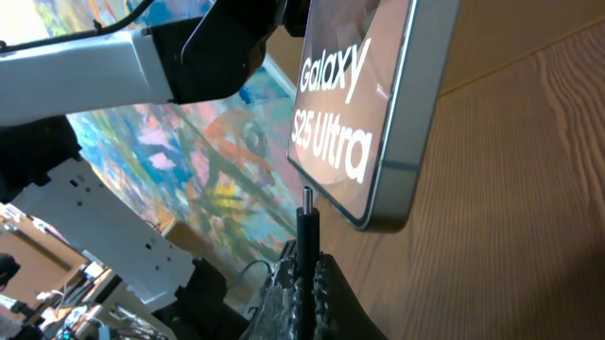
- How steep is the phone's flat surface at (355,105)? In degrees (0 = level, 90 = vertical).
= 38°
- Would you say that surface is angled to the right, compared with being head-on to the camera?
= no
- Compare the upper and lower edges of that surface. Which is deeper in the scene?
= upper
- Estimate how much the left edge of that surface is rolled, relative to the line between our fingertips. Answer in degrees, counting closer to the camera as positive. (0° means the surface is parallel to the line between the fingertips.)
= -73
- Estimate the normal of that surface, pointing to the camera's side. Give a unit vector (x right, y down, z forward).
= x=-0.96, y=-0.13, z=-0.27
